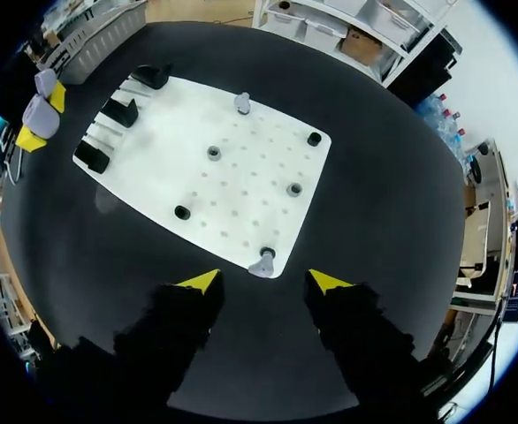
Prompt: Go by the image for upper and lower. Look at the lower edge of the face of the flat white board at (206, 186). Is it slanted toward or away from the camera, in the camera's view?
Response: Toward.

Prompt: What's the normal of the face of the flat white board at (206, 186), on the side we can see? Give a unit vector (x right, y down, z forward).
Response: [0.10, -0.13, -0.99]

